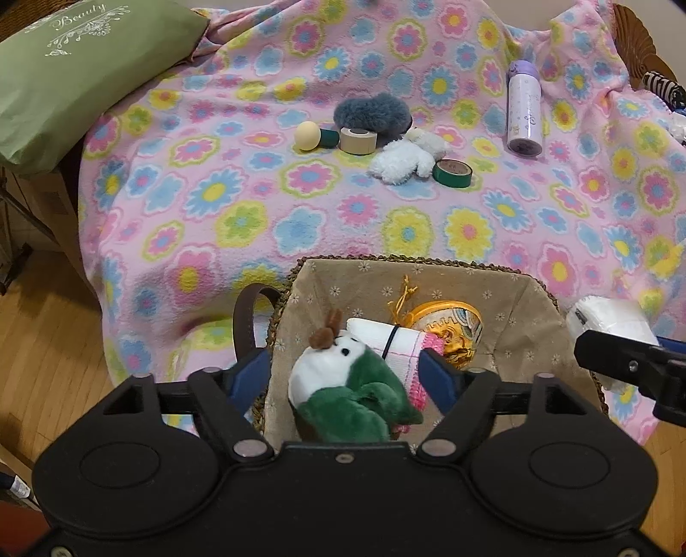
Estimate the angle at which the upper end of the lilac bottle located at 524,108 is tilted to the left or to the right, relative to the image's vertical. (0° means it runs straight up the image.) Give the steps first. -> Ends: upper 521,60; lower 523,157
Result: To the left by 1°
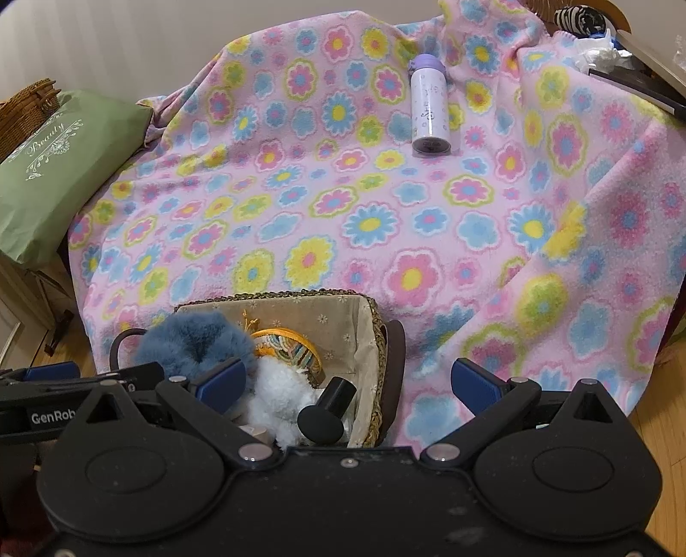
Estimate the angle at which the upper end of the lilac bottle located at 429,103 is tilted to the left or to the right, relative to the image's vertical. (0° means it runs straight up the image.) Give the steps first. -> Ends: upper 425,53; lower 432,154
Result: To the left by 4°
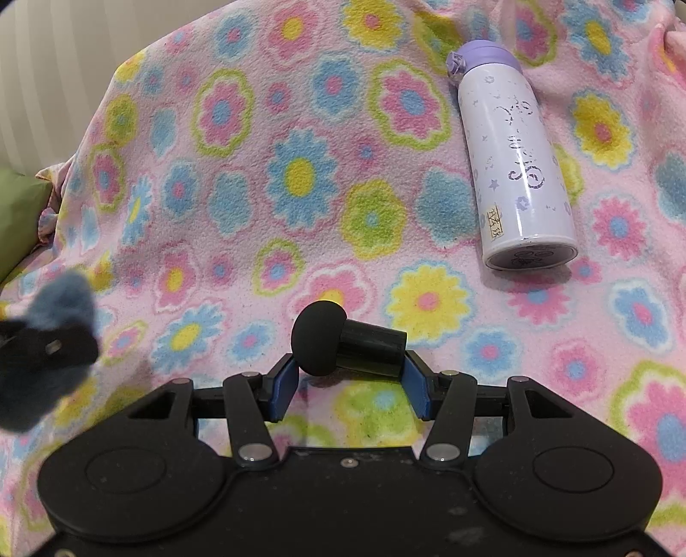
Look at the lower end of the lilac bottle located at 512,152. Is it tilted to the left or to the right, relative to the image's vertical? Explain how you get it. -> Ends: lower 532,269; upper 476,40
Result: To the right
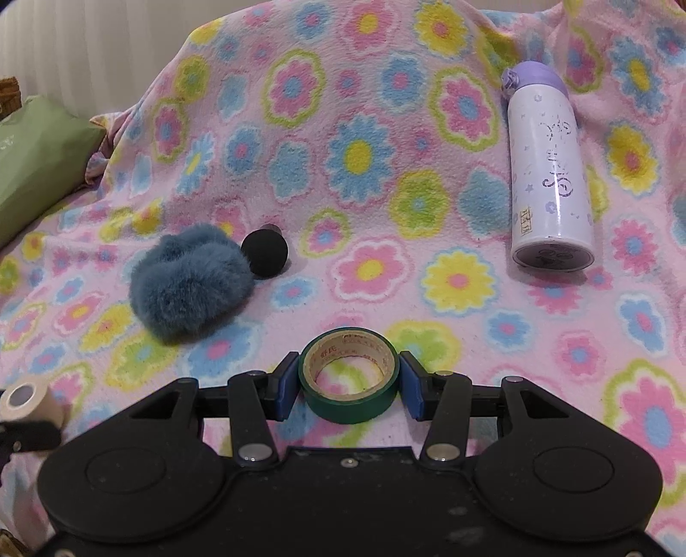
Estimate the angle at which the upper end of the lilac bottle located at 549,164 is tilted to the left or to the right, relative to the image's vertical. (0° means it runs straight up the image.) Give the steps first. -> Ends: upper 525,61; lower 557,270
Result: To the left by 9°
